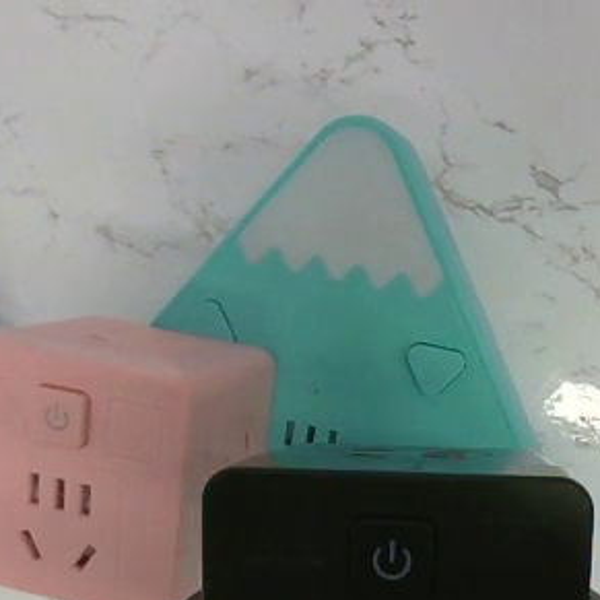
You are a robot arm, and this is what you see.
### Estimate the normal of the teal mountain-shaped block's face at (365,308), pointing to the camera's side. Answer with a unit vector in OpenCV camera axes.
(-0.24, 0.00, -0.97)

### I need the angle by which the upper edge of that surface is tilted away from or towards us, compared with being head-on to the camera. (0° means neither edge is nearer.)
0°

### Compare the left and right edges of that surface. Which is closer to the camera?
right

